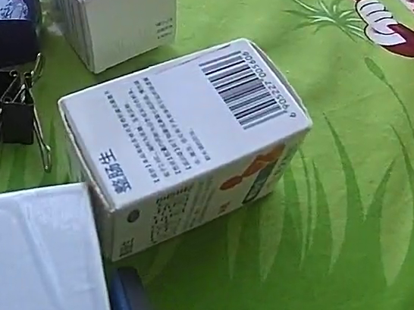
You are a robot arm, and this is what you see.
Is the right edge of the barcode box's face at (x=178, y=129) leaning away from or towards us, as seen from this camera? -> away from us
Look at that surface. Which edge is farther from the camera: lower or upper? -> the upper edge
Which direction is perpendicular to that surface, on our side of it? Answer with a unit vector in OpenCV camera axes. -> x=0.19, y=-0.50, z=-0.85
